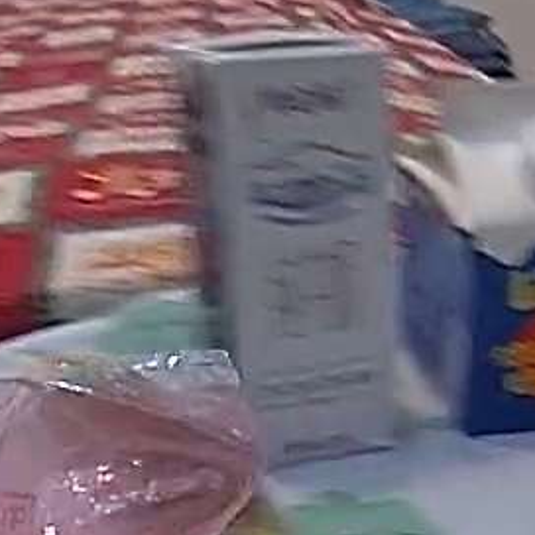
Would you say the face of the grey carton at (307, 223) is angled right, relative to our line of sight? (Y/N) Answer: Y
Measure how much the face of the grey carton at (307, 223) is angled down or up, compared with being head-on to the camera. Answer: down by 15°
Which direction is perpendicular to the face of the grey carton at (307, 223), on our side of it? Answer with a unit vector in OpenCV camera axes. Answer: x=0.34, y=0.28, z=-0.90
